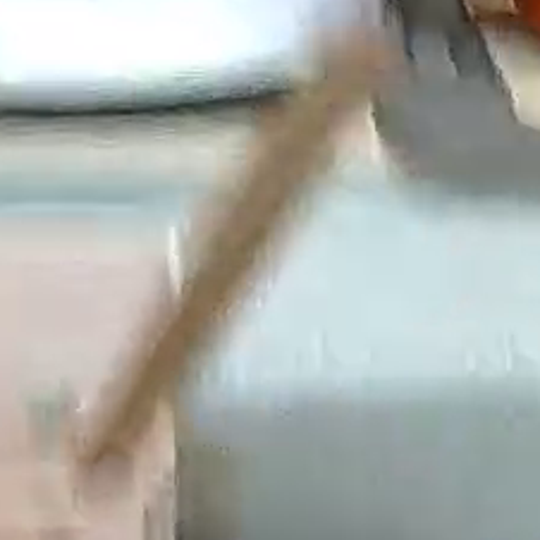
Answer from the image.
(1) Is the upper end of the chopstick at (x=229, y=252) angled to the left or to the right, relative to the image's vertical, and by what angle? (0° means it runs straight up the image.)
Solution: 32° right
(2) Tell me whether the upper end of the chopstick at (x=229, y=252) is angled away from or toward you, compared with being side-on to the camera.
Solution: Toward
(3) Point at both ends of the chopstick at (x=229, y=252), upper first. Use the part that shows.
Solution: (x=368, y=25) and (x=87, y=476)
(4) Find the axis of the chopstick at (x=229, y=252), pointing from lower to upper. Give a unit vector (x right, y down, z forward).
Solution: [0.43, -0.64, -0.64]
